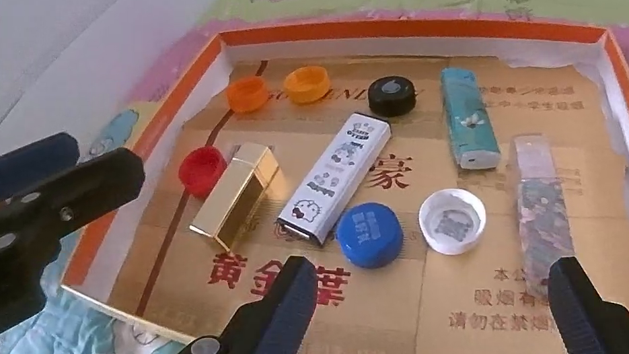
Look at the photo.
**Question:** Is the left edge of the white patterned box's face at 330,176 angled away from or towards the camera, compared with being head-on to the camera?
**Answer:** away

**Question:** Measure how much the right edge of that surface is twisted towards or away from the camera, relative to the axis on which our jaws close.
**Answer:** towards by 3 deg

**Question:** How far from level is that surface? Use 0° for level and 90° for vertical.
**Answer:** 4 deg

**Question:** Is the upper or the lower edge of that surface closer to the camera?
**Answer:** lower

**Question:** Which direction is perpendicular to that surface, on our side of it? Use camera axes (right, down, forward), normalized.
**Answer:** (-0.28, -0.59, -0.76)

